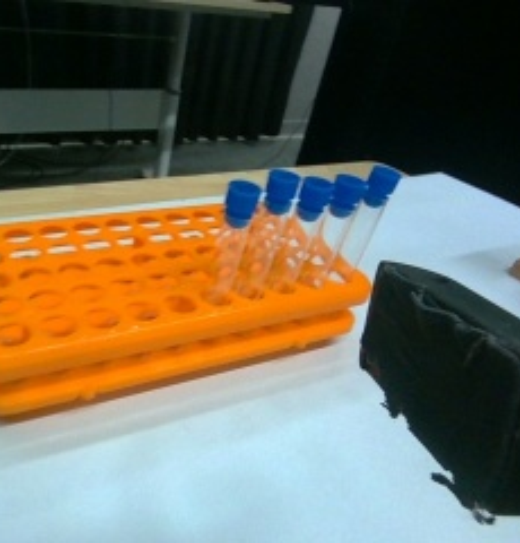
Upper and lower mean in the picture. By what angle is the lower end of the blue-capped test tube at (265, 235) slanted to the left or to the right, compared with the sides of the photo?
Left by 18°.
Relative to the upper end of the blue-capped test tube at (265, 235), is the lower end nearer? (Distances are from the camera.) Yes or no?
No.
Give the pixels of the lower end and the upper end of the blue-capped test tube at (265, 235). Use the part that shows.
(245, 296) and (287, 171)
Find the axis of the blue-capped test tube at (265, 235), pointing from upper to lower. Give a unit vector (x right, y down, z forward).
(-0.26, 0.79, 0.55)
